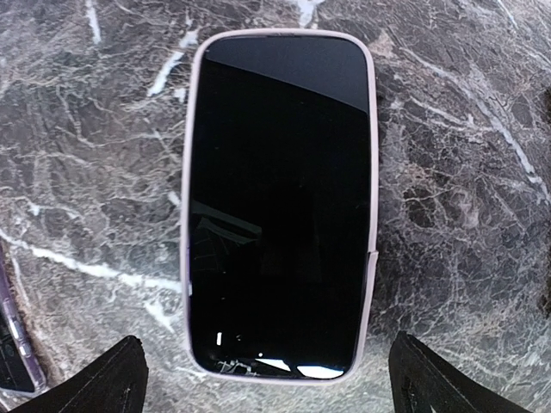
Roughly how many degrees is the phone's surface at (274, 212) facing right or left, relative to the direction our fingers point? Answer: Left by 5°
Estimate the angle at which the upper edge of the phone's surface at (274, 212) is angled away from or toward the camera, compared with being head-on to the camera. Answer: Toward by 2°
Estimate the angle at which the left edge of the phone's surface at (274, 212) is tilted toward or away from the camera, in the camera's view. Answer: Away by 3°
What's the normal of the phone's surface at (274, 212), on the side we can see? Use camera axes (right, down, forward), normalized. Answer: x=-0.06, y=0.02, z=-1.00
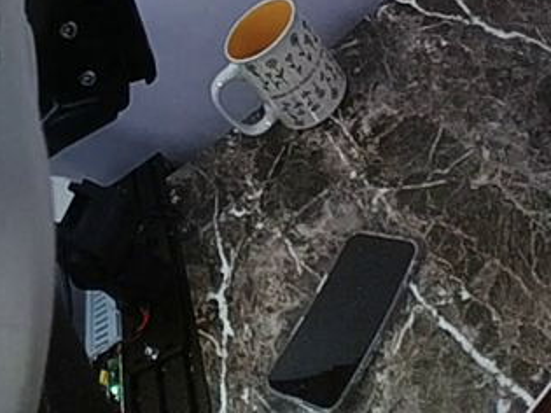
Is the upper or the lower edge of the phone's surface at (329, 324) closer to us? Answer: Lower
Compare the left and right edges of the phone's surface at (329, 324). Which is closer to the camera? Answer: Right
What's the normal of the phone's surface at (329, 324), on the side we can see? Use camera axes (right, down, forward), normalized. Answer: x=-0.47, y=-0.54, z=-0.70
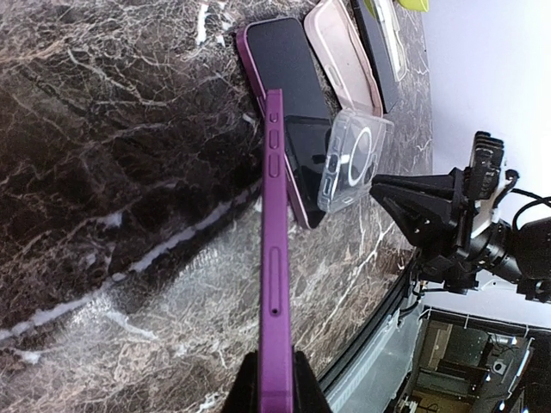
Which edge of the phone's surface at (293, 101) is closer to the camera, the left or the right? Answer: Left
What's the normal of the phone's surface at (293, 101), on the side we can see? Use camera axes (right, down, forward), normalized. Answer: x=0.76, y=0.07, z=-0.64
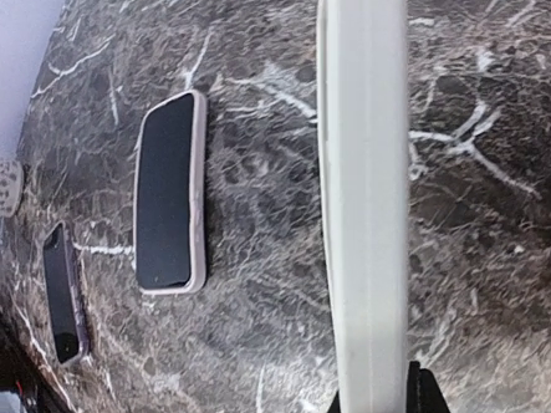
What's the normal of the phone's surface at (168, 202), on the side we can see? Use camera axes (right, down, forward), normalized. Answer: x=-0.62, y=-0.15, z=-0.77
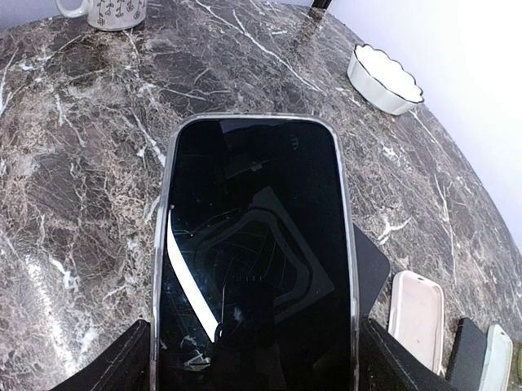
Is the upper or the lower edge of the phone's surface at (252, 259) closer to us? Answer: Lower
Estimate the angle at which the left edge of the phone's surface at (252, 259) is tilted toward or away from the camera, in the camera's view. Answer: 0°
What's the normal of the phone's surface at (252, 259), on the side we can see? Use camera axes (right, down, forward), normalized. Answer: x=0.03, y=-0.40, z=-0.92
